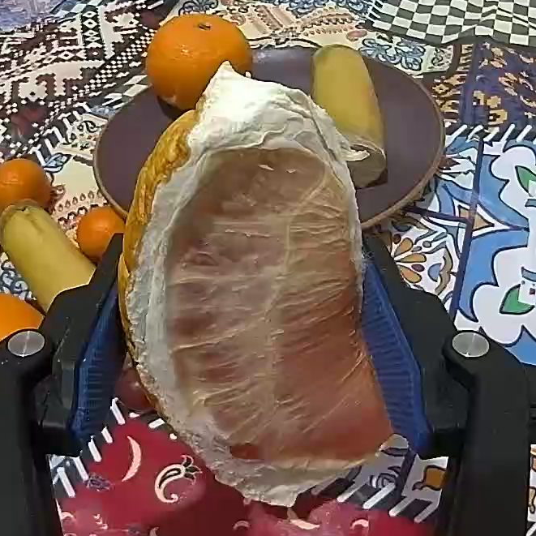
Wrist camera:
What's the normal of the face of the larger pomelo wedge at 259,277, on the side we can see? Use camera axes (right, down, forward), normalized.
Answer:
x=0.32, y=0.24, z=-0.92
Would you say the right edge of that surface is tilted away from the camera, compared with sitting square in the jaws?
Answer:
Yep.
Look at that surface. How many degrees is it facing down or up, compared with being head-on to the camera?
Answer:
Down by 16 degrees.
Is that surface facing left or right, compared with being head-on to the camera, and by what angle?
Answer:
Right by 18 degrees.
